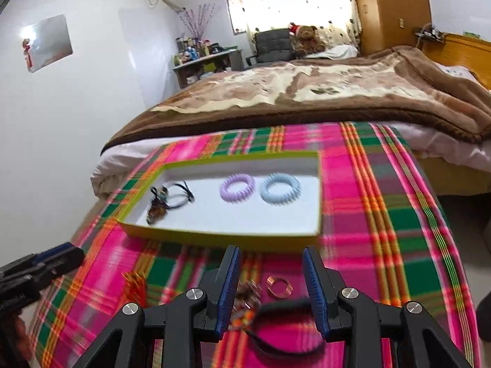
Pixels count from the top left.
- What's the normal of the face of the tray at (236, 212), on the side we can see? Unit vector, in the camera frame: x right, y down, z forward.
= (-0.24, -0.77, -0.59)
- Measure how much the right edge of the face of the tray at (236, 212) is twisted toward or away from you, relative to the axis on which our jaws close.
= Toward by 10°.
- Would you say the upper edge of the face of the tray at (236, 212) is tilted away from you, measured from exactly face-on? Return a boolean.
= True
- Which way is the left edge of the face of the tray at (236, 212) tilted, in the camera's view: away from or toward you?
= Away.
